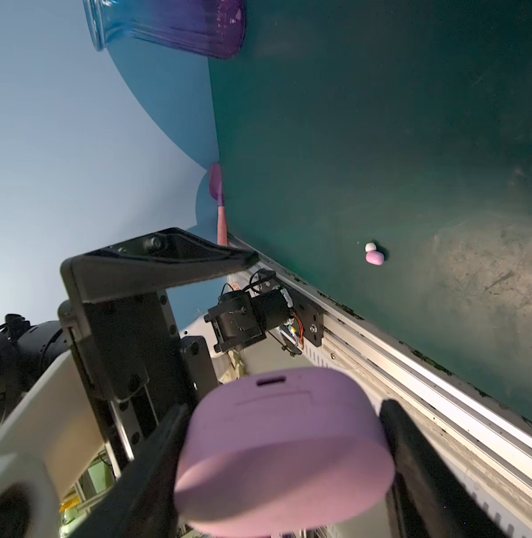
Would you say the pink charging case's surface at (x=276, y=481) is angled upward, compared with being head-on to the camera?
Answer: No
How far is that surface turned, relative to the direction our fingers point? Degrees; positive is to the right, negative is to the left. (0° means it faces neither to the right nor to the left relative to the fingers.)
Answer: 5
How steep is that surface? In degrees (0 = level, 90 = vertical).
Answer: 62 degrees
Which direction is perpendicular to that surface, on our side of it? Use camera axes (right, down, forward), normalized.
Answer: x=0.06, y=0.46, z=-0.89
